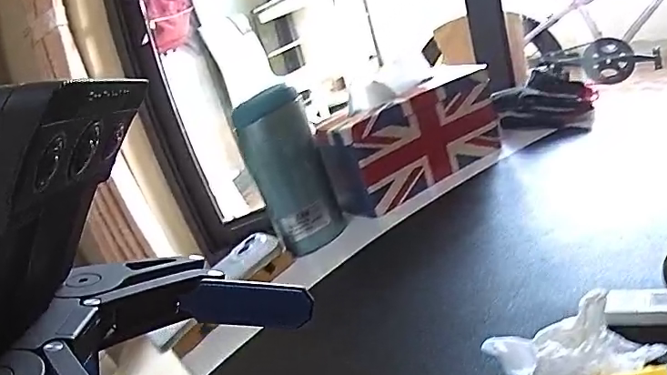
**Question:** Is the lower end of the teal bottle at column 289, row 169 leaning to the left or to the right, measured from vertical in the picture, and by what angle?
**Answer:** 19 deg to the right

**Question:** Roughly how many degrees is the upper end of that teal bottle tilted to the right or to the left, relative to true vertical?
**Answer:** 2 deg to the right

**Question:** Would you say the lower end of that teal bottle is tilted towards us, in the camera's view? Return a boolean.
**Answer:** false

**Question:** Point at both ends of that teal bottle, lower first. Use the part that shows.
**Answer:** column 318, row 249 and column 264, row 90

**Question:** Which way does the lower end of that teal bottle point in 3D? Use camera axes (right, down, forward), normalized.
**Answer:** [0.35, 0.90, 0.24]

